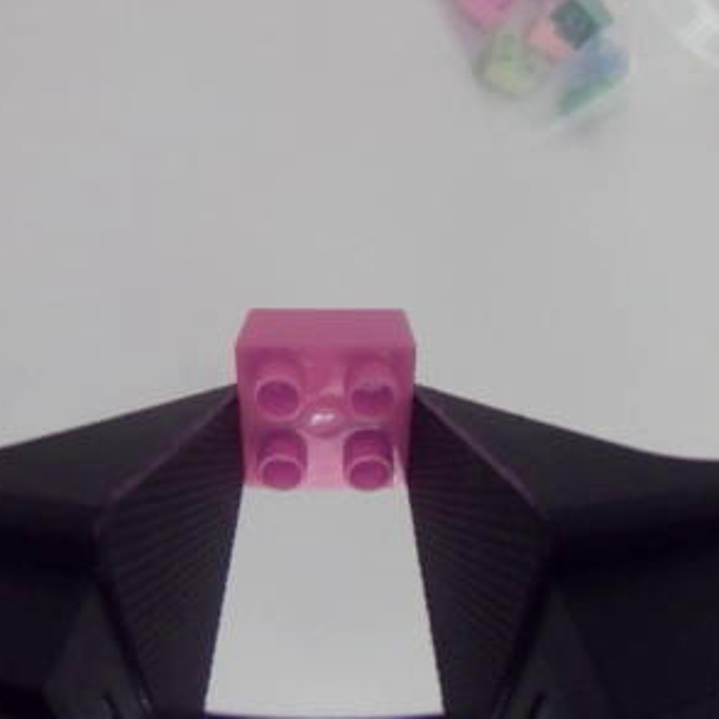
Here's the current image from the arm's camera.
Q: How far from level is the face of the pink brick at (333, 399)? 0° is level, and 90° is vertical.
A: 24 deg
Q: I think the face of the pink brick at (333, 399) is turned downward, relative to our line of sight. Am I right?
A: yes
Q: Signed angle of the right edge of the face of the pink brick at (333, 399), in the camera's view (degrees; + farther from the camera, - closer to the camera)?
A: 1
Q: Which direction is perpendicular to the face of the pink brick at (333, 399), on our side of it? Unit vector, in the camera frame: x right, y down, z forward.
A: (0.06, 0.32, -0.94)
